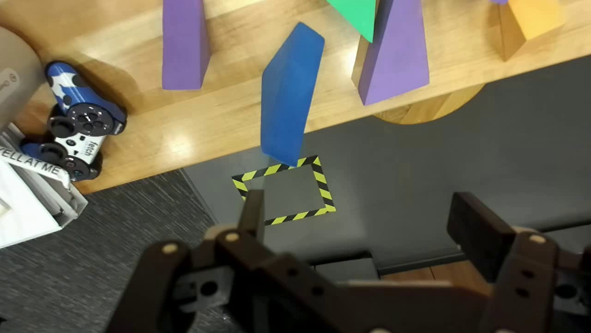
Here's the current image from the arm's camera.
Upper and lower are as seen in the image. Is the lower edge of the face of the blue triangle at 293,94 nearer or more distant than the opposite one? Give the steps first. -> Normal (right, down, forward): [0.39, -0.40, -0.83]
Result: Nearer
